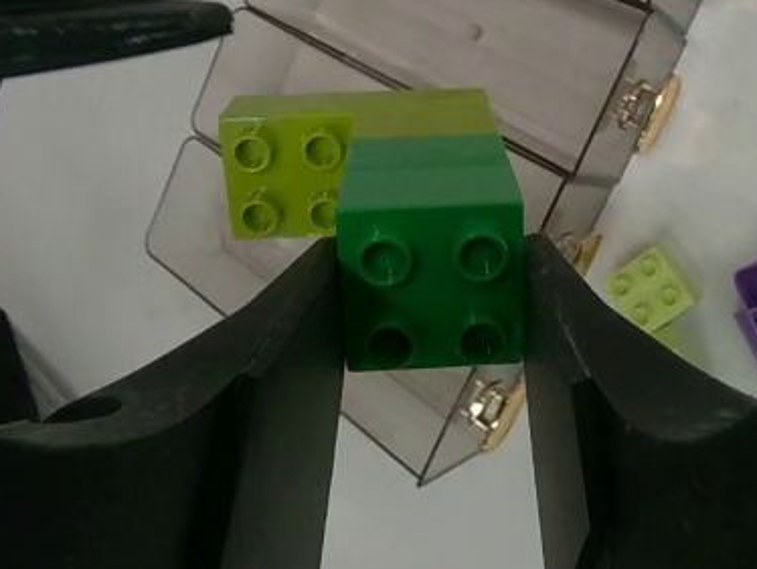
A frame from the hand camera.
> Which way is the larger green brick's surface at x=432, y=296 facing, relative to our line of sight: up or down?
down
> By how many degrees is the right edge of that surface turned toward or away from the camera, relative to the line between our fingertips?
away from the camera by 4°
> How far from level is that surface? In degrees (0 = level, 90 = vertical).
38°
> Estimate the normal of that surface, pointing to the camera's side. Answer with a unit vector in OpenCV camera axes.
x=-0.03, y=0.42, z=-0.91
